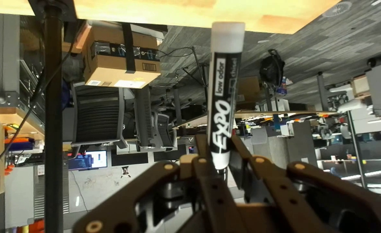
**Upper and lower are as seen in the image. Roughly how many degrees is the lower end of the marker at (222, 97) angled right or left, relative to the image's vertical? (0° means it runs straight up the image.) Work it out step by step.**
Ends: lower (217, 169); upper (227, 21)
Result: 4° left.

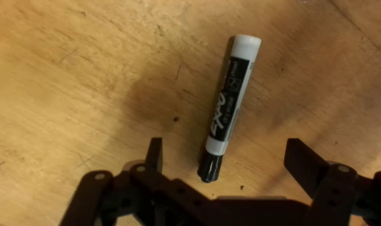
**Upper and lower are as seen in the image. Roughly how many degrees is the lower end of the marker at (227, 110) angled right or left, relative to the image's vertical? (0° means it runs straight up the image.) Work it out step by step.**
Ends: lower (205, 182); upper (250, 36)
Result: 17° left.

